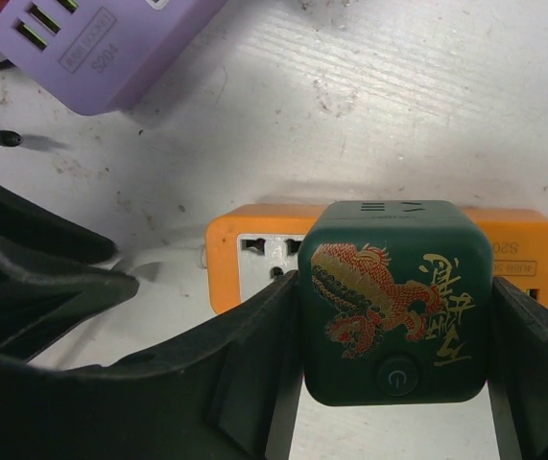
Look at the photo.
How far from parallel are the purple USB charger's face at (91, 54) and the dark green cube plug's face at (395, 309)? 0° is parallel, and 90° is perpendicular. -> 12°
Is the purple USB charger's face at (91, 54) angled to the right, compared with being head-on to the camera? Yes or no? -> No
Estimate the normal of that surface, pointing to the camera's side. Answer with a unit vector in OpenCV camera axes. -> [-0.20, 0.37, -0.91]
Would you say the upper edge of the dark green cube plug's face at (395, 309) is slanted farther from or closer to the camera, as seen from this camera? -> Closer
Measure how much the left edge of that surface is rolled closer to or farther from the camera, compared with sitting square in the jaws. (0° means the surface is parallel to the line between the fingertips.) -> 2° closer
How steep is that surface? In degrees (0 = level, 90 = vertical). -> 8°
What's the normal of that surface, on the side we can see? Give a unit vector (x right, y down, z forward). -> [-0.26, 0.17, -0.95]
